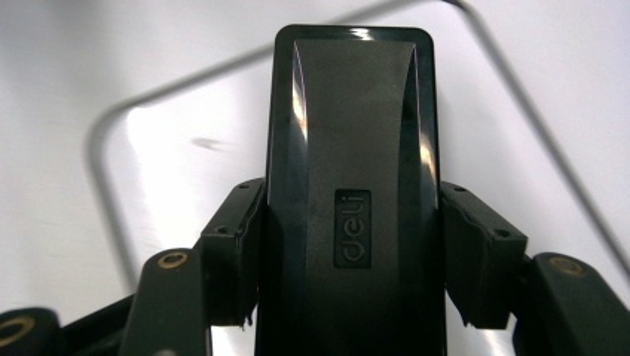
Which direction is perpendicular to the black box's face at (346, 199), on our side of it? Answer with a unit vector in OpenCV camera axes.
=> [-0.04, -0.20, -0.98]
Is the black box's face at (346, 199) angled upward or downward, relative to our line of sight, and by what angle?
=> 8 degrees up
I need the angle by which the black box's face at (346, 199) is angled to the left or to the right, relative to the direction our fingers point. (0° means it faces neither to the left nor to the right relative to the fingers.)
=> 3 degrees left
